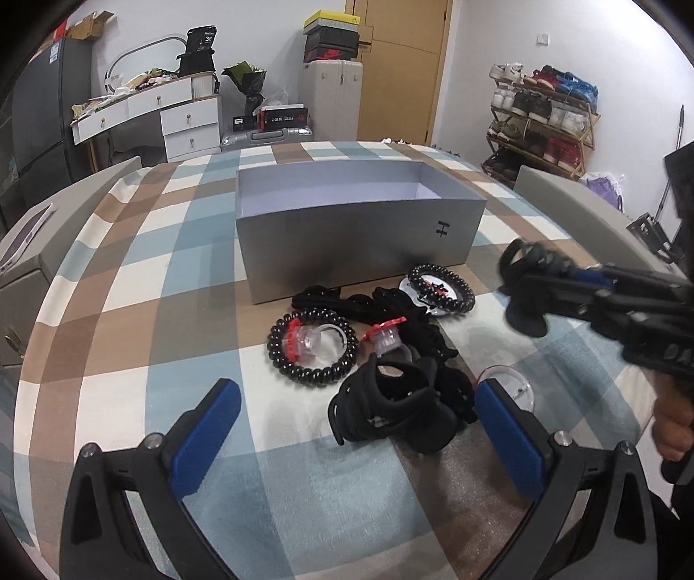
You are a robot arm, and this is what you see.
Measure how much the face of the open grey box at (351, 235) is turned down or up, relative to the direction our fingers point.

31° down

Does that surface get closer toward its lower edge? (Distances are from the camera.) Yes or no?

No

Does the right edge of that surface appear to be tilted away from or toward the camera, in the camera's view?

Away

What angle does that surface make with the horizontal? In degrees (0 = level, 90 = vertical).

89°

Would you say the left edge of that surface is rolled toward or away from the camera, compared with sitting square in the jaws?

Toward

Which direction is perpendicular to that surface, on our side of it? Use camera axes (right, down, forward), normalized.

[0.35, 0.63, -0.69]

